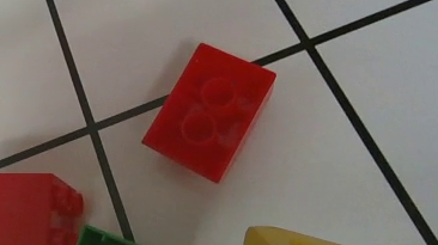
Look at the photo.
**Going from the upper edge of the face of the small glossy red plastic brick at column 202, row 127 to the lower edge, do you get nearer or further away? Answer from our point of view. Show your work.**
Normal (right, down, forward): [0.01, -0.30, -0.95]
Result: nearer

